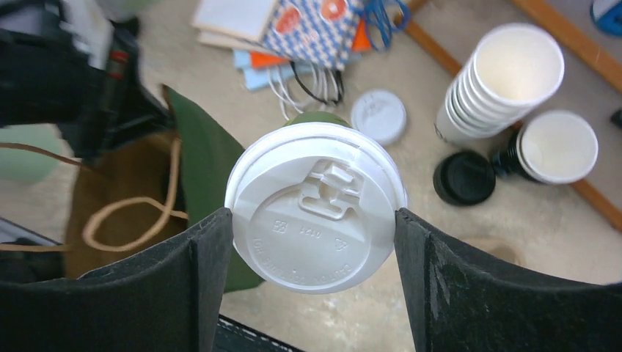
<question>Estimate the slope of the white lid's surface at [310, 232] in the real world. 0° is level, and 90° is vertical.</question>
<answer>30 degrees</answer>
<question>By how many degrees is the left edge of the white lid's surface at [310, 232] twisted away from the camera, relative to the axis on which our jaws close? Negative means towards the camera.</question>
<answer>4</answer>
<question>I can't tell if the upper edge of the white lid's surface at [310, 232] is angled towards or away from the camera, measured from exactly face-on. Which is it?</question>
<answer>towards the camera</answer>
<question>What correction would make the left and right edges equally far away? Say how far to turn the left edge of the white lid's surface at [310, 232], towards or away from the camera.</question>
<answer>turn it 6 degrees towards the camera</answer>
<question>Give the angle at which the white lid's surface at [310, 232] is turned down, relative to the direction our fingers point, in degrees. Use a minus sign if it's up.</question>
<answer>-27</answer>
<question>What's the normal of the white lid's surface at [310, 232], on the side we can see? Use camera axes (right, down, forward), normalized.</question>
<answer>(-0.08, 0.39, -0.92)</answer>
